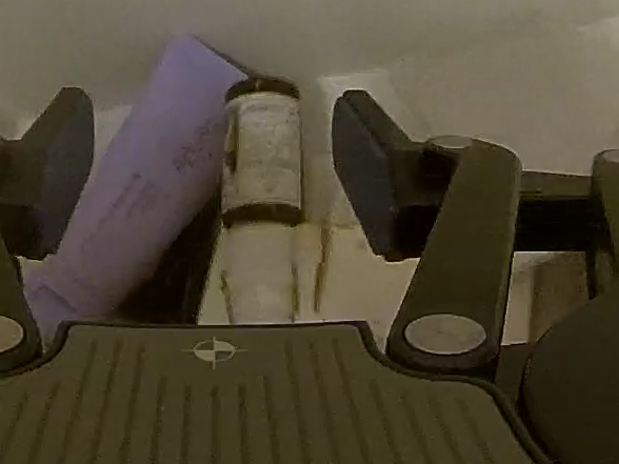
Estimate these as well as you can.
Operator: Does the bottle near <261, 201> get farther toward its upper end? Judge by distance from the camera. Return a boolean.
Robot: true
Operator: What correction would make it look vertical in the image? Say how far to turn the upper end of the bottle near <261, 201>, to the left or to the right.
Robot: turn it 1° to the left
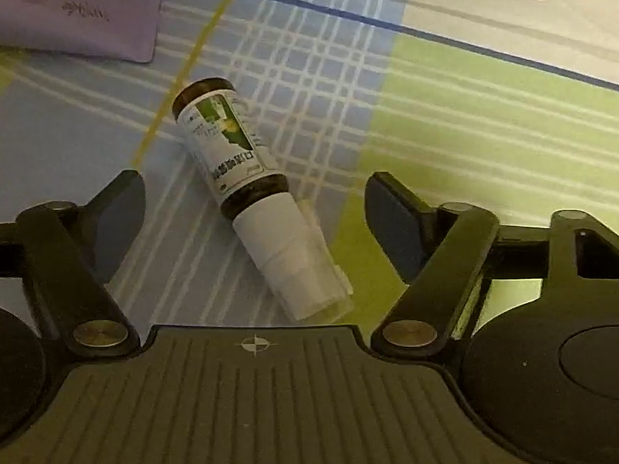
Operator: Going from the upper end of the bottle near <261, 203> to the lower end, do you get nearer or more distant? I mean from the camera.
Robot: nearer
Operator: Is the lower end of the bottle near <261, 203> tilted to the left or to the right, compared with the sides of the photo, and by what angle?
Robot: 31° to the right
